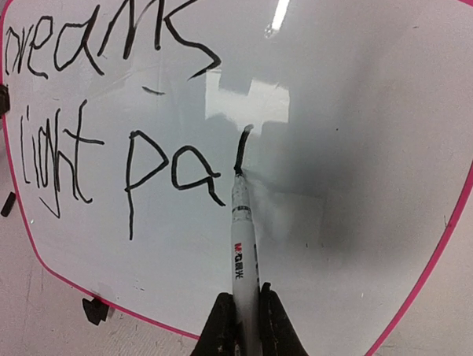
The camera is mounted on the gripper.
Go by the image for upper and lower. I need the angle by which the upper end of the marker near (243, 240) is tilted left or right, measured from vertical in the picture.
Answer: 4 degrees left
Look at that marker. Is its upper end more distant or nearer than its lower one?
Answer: more distant
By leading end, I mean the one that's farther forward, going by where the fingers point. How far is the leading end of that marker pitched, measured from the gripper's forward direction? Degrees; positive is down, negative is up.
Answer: -14
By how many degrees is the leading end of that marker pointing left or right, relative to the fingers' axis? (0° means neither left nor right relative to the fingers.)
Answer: 3 degrees left
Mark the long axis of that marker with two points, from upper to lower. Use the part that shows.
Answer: (236, 125) and (251, 355)
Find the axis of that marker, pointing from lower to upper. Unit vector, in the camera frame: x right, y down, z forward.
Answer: x=-0.03, y=-0.68, z=0.74
